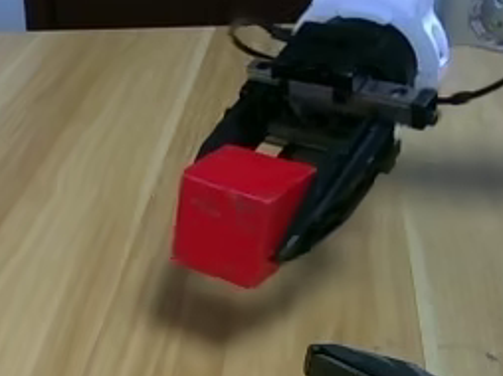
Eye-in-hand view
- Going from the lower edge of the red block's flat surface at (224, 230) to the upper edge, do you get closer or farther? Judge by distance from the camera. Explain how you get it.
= Normal (right, down, forward): x=-0.42, y=0.26, z=-0.87
Result: Closer.
